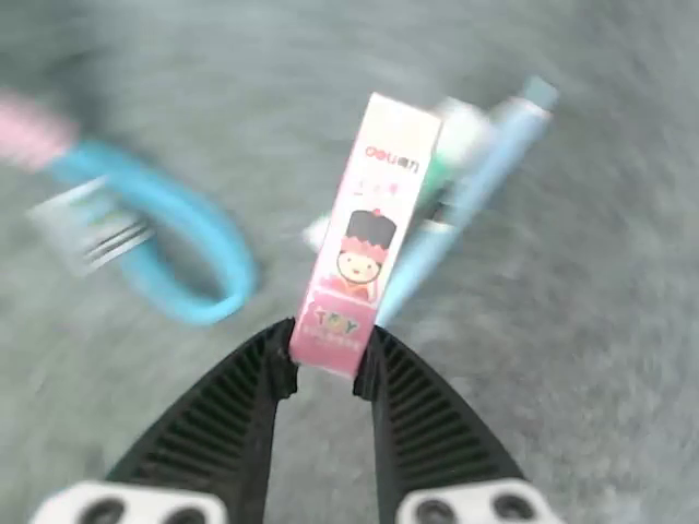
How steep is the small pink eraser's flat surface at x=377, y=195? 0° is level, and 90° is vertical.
2°

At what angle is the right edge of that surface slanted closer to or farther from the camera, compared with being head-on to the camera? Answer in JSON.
{"direction": "farther", "degrees": 5}

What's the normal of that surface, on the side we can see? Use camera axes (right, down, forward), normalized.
x=0.03, y=0.17, z=-0.99

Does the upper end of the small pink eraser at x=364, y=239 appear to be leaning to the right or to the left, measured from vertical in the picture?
right

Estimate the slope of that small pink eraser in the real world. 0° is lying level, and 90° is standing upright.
3°

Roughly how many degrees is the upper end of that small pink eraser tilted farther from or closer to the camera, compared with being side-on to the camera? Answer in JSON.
{"direction": "closer", "degrees": 8}

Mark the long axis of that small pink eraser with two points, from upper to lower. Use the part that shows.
x=407, y=104 and x=322, y=370

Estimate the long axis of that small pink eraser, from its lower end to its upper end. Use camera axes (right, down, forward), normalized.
x=0.30, y=-0.94, z=-0.18

